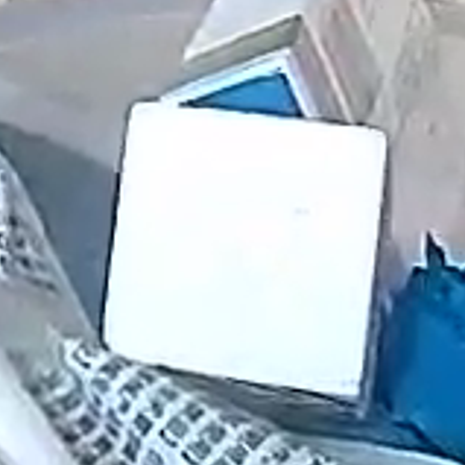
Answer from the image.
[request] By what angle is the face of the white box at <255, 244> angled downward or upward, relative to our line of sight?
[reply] 13° up
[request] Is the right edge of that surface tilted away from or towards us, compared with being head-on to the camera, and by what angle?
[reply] 3° towards
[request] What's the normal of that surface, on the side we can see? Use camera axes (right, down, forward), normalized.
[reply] (-0.06, -0.23, -0.97)
